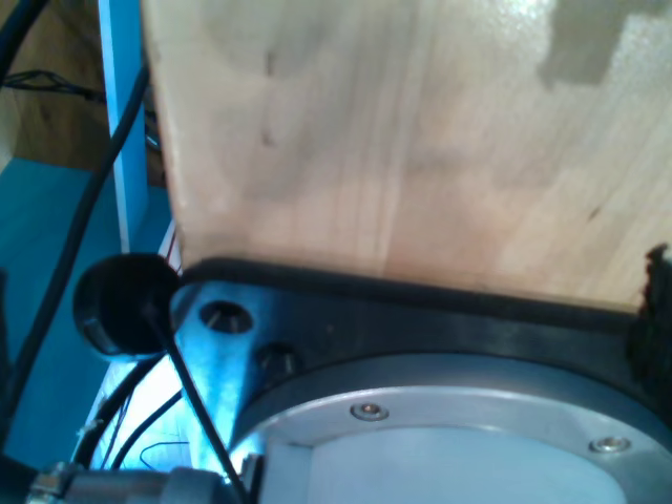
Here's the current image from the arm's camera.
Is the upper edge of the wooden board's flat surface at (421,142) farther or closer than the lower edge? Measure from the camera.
closer
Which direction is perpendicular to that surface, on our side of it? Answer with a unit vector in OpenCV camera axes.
(-0.09, 0.73, -0.68)
